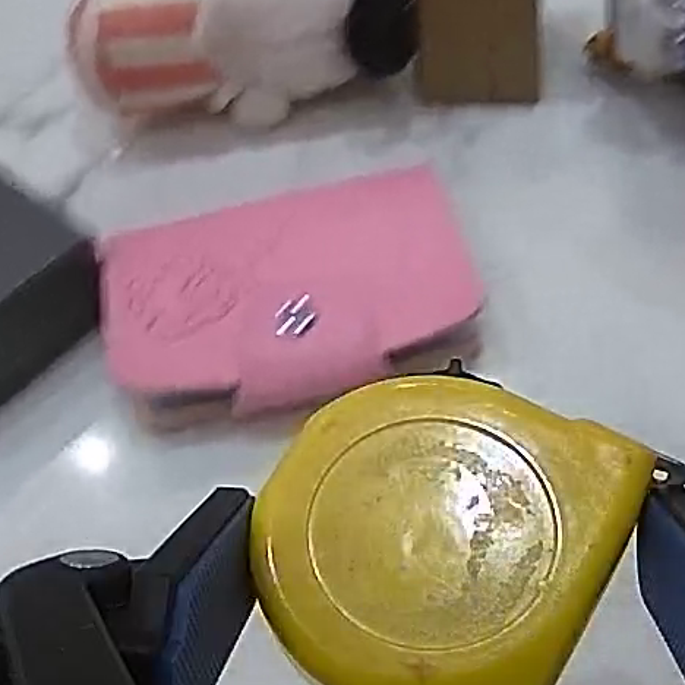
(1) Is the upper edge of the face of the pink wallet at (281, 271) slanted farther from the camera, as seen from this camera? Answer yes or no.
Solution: yes
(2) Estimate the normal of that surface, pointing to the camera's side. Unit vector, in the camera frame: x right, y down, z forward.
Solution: (-0.10, -0.67, -0.74)
